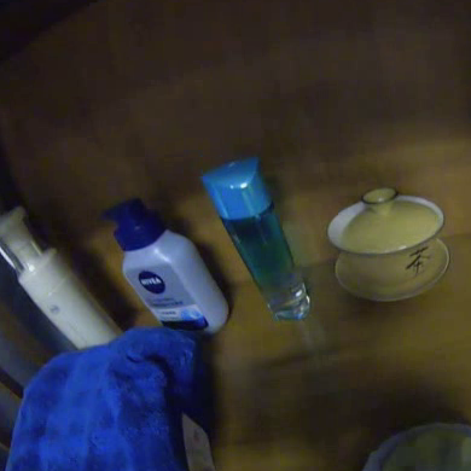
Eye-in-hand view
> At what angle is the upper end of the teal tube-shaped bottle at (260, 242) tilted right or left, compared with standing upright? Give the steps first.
Ends: upper (228, 163); lower (297, 320)
Axis, lower to upper (right, down, forward): (-0.35, -0.78, -0.52)
Up: (-0.39, -0.80, -0.45)
Result: right by 2 deg
